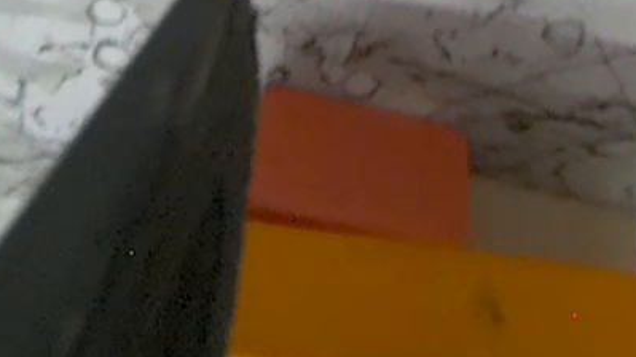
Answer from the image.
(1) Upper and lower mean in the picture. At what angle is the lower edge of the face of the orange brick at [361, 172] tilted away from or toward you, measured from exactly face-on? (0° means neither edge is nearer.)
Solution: toward me by 31 degrees
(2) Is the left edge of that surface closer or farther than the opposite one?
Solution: closer
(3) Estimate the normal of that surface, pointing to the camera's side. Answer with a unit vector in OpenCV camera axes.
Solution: (0.24, -0.50, -0.83)
